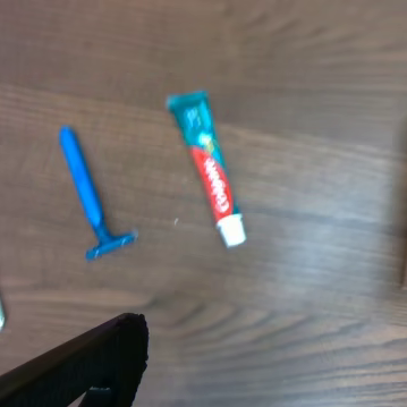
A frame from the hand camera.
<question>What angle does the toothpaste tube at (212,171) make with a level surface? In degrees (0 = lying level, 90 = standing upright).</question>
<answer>4 degrees.</answer>
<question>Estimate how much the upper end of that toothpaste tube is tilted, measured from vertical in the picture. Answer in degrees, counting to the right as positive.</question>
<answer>-19</answer>
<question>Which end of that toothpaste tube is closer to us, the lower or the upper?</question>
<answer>Lower.</answer>
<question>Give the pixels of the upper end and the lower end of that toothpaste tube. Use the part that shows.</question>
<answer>(185,92) and (237,244)</answer>
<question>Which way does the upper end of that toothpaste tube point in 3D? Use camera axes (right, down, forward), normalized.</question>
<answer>(-0.29, -0.92, 0.27)</answer>
